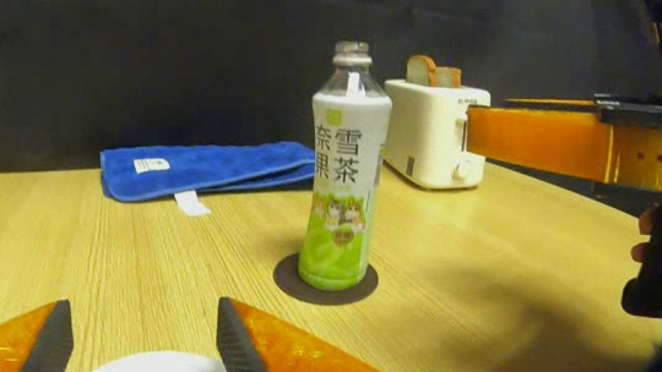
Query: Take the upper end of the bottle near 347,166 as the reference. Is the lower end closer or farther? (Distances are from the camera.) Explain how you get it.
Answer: Ends: lower 326,290; upper 350,42
Axis, upper to lower (right, down, forward): (-0.08, 0.93, 0.35)
Result: farther
